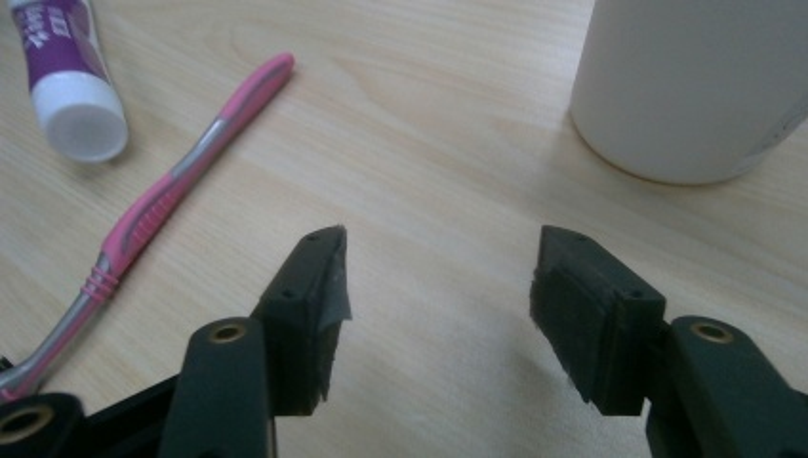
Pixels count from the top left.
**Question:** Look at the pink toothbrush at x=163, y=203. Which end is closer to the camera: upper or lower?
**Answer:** The lower end.

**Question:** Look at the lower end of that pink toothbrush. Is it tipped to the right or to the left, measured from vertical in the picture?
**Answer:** Left.

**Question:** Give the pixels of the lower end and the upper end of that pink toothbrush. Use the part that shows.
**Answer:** x=3, y=400 and x=287, y=51

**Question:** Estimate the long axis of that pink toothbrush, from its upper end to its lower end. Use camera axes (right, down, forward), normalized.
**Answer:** (-0.42, 0.82, -0.40)

